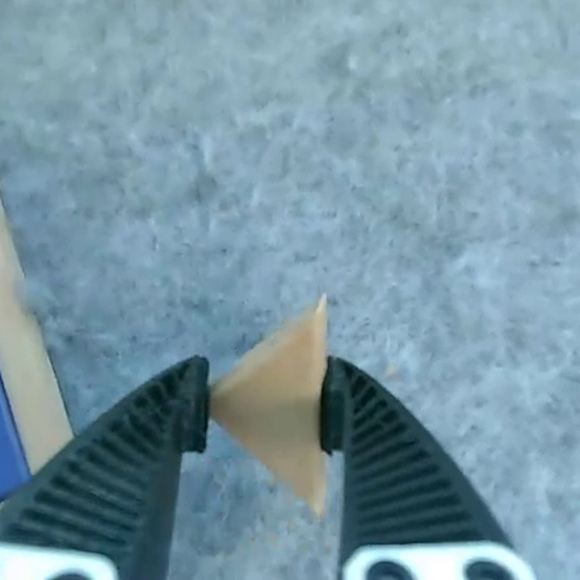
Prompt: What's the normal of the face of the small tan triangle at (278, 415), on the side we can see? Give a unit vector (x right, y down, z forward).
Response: x=-0.16, y=0.22, z=-0.96

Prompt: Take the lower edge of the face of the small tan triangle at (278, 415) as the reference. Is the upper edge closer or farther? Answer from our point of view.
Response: Closer

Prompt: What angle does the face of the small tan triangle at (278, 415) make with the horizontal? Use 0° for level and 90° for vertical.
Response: 24°

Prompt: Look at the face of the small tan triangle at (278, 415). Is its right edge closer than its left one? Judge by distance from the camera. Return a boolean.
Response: True

